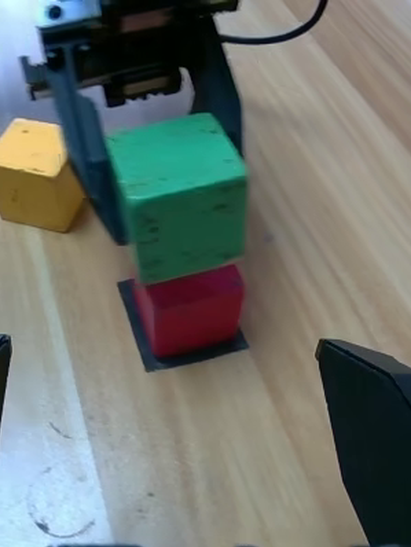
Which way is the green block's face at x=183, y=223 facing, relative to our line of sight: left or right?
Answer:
right
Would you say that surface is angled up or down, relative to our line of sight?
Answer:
down
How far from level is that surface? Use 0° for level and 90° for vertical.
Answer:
83 deg
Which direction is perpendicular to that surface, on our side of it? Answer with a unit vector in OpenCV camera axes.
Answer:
(0.30, 0.69, -0.66)
